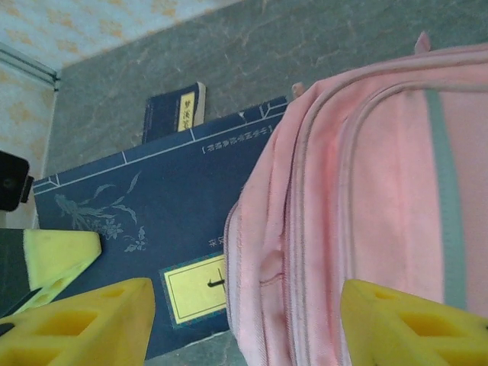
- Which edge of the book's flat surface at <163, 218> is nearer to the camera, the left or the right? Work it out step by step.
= Normal (right, down, forward): (-0.10, -0.22, -0.97)
Result: the right edge
